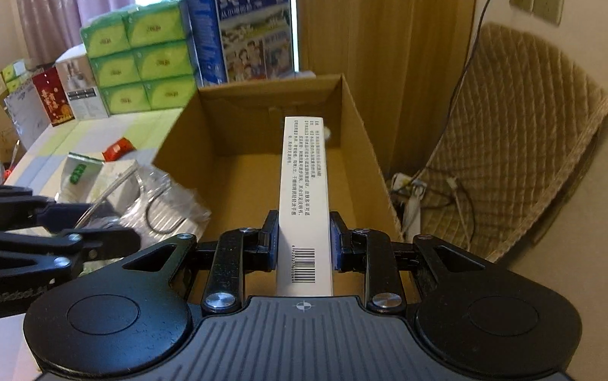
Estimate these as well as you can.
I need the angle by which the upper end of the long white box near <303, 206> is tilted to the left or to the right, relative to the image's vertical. Left by 1°.
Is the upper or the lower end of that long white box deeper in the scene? Upper.
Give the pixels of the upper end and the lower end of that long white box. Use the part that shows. <301, 116> and <306, 296>
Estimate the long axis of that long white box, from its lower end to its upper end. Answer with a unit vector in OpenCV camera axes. [-0.02, -0.82, 0.57]
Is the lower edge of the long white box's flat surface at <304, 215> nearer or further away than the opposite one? Nearer.
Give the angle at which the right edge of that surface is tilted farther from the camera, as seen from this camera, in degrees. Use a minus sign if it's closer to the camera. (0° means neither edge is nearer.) 0
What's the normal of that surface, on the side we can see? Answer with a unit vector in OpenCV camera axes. [0.01, -0.57, -0.82]
